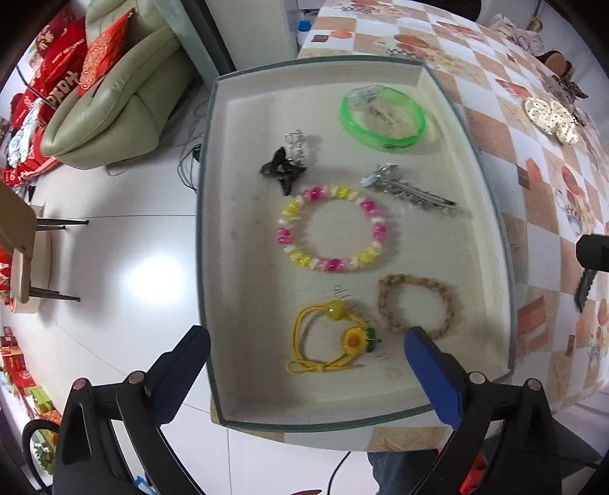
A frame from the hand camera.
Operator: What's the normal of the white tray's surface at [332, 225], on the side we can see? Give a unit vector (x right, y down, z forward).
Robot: (-0.09, -0.21, -0.97)
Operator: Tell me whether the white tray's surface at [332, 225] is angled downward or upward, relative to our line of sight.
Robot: upward
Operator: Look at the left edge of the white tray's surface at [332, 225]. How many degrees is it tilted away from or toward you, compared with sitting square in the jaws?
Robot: 5 deg away from me
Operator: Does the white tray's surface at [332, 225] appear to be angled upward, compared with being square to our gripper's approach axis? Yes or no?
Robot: yes
